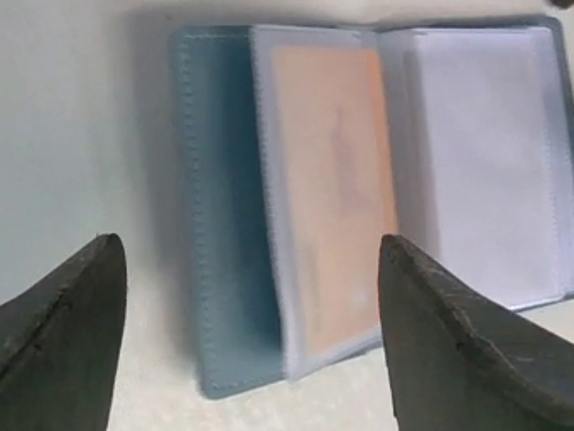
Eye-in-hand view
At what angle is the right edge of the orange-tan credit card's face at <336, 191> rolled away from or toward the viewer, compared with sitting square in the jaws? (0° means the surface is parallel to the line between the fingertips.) away by 48°
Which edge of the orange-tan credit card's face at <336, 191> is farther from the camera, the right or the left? right
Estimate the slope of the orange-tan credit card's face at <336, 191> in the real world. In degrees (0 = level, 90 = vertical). 25°
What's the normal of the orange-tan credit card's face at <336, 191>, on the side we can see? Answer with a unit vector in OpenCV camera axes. [0.76, -0.02, -0.65]
